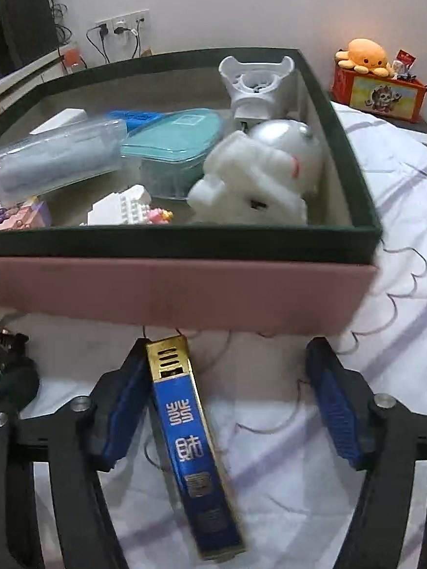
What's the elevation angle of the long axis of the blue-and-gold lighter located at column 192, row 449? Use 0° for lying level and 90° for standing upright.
1°.
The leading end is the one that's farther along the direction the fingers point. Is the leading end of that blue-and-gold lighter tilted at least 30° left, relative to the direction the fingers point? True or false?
False.
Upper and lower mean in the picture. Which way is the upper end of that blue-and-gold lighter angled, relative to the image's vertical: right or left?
Left.
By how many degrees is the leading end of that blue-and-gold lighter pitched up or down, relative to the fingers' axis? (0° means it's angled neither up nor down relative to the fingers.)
37° up.
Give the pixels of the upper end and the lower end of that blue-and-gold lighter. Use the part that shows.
column 165, row 338 and column 227, row 556
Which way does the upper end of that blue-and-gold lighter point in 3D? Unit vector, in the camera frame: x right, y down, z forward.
[-0.25, -0.78, 0.57]
